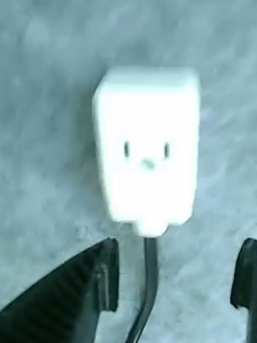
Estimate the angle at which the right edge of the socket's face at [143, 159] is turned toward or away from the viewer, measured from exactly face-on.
toward the viewer by 4 degrees

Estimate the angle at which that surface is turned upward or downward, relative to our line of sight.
downward by 31 degrees

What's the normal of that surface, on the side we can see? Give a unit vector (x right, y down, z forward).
x=-0.09, y=0.54, z=-0.84

